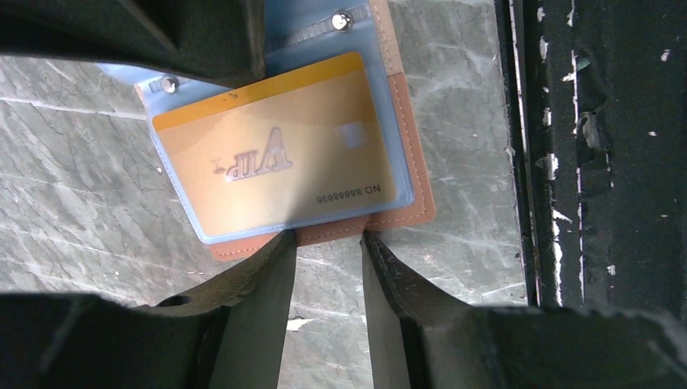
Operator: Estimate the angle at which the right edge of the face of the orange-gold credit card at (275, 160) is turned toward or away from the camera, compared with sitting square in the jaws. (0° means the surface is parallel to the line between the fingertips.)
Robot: 9° toward
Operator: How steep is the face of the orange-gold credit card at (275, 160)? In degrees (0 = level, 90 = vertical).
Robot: 2°
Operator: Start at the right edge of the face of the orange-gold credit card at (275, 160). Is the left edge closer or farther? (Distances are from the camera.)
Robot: farther
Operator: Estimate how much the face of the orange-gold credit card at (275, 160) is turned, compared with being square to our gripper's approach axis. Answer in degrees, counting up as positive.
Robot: 26
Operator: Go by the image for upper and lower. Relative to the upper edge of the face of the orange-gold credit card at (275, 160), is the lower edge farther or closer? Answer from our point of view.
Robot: farther
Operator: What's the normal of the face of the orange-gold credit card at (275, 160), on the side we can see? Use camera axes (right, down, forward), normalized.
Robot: (-0.16, 0.41, -0.90)
